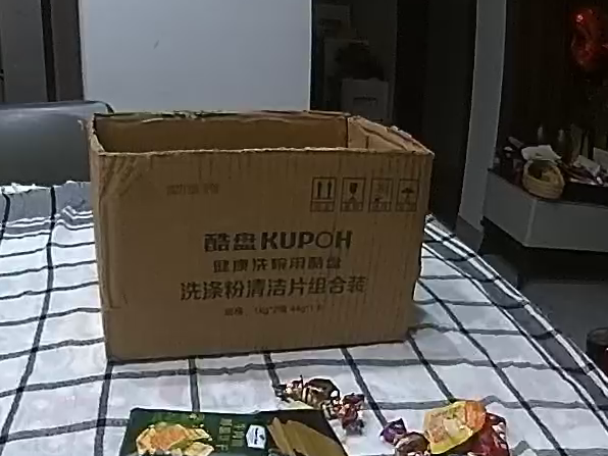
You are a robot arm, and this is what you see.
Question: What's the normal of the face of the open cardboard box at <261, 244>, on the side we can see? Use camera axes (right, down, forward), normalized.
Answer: [0.32, 0.36, -0.88]

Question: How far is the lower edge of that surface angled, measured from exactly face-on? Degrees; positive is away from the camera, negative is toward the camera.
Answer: 23

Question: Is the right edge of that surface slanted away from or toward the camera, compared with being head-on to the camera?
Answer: Away from the camera

